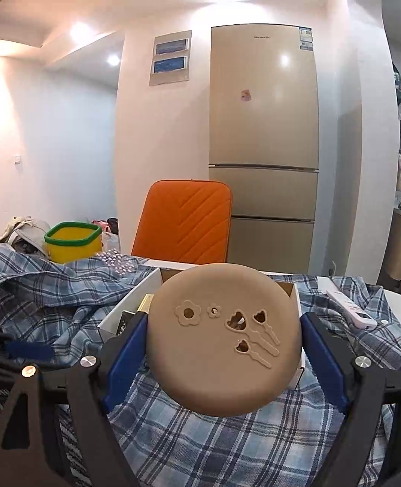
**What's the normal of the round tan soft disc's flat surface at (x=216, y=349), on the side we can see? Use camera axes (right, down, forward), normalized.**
[-0.09, -0.51, -0.85]

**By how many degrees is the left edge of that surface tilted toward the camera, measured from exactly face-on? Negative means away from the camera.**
-2

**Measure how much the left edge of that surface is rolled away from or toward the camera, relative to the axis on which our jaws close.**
0 degrees

